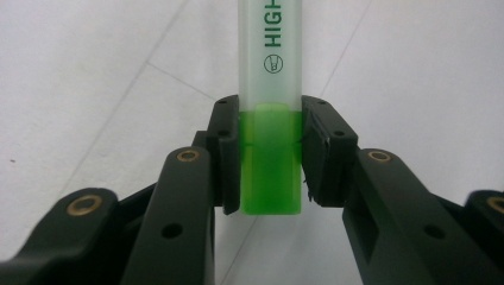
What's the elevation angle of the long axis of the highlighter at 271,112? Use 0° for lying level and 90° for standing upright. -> 7 degrees
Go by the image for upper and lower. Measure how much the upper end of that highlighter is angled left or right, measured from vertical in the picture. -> 0 degrees
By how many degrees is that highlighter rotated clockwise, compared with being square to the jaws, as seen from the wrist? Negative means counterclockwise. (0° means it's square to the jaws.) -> 1
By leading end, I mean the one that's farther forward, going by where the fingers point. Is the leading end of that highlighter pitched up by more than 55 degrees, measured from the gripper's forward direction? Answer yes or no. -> Yes
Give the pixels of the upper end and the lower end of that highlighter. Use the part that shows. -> 272,0 and 270,215
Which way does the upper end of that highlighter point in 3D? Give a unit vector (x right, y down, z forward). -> (0.01, -1.00, 0.00)
